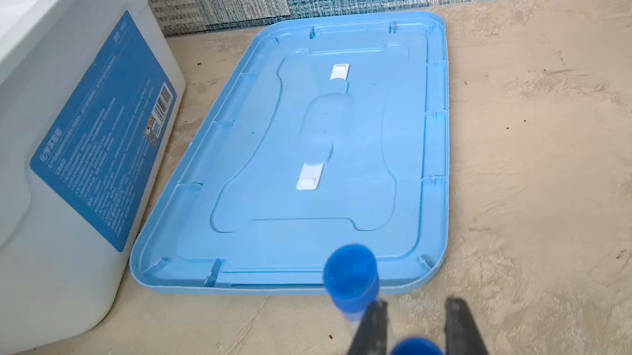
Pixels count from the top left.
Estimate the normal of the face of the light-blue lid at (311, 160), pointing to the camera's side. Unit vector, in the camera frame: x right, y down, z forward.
x=-0.28, y=-0.61, z=-0.74
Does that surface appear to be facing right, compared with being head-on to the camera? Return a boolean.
false
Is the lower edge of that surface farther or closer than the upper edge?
closer
